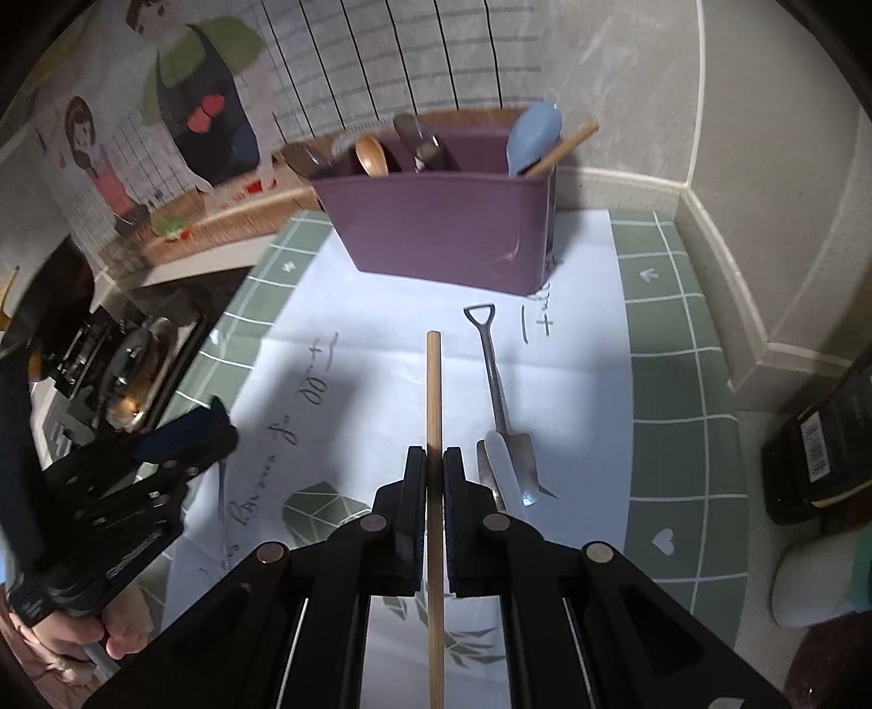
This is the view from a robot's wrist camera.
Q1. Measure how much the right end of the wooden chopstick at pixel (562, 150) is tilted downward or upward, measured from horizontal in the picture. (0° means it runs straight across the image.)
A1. 38 degrees up.

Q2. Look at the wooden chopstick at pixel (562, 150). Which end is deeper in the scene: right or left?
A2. Left.

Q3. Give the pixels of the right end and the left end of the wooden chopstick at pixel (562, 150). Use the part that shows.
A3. (599, 122) and (526, 179)

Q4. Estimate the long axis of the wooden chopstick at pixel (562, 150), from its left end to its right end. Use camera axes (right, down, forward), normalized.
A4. (0.22, 0.07, -0.97)

